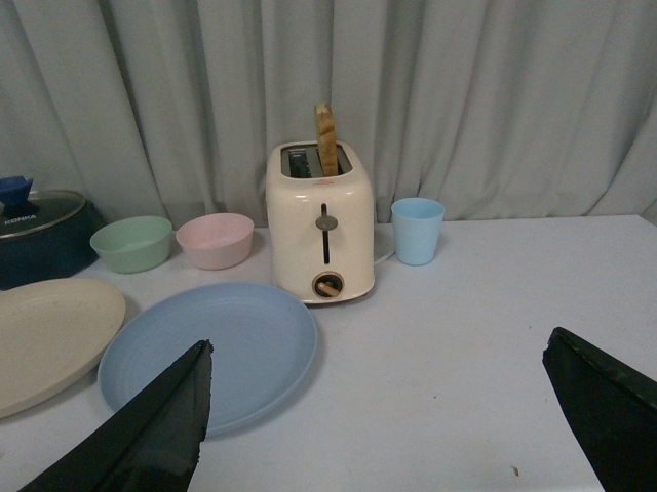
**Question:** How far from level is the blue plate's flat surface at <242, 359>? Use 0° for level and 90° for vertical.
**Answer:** 1°

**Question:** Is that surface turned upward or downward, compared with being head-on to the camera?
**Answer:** up

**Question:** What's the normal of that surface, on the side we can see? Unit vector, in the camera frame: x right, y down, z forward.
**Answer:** (-0.04, -0.86, -0.51)

